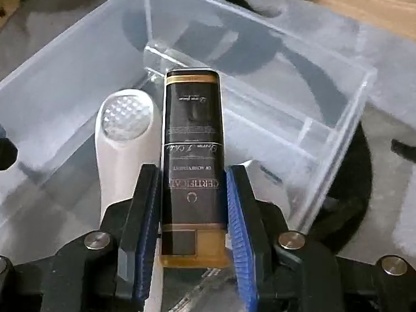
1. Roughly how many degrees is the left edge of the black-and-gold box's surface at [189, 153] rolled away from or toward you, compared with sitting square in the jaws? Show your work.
Normal (right, down, forward): [0.01, -0.41, -0.91]
Line between the fingertips: [1.00, 0.00, 0.05]
Result: away from me by 2°
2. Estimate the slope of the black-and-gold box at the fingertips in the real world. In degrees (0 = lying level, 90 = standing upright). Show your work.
Ends: upper [189, 68]; lower [197, 269]
Axis, lower to upper (right, down, forward): [-0.06, -0.91, 0.41]
Up: [0.05, -0.49, -0.87]
Result: 5°
